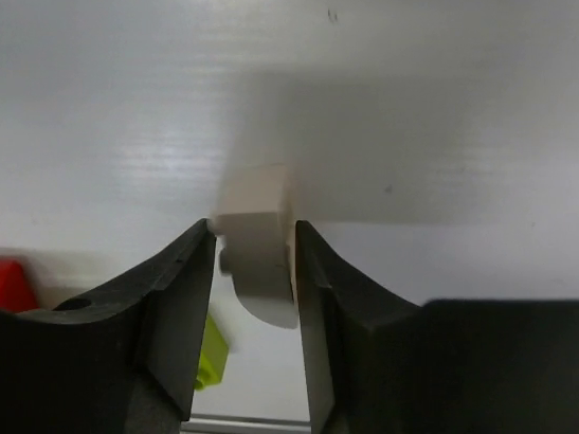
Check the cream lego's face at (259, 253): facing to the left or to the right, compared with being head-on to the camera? Left.
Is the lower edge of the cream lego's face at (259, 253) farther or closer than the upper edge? Farther.
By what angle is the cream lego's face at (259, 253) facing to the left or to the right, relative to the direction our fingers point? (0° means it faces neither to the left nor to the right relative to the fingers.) 13° left.
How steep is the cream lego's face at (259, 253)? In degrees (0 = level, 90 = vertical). 6°.
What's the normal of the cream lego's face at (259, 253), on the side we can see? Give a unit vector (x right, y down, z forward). (-0.17, 0.52, -0.84)
